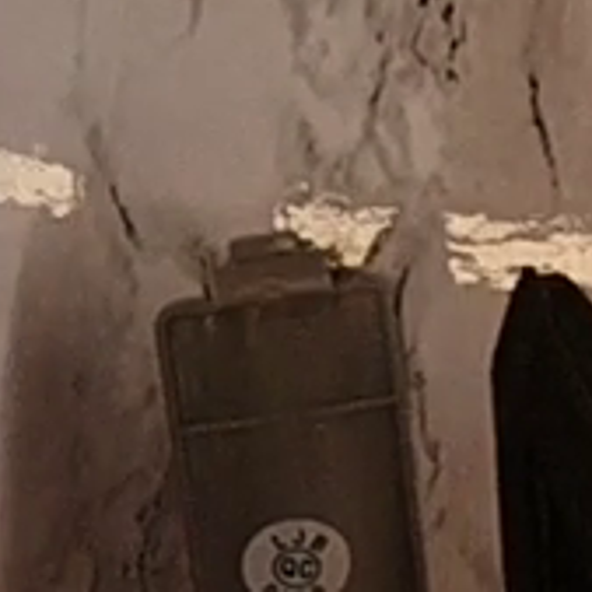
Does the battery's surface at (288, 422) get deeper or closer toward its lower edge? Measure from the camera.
Deeper.
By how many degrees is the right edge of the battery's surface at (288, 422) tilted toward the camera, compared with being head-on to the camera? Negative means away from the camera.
-5
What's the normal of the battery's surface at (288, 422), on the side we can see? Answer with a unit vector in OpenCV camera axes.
(0.09, 0.19, -0.98)
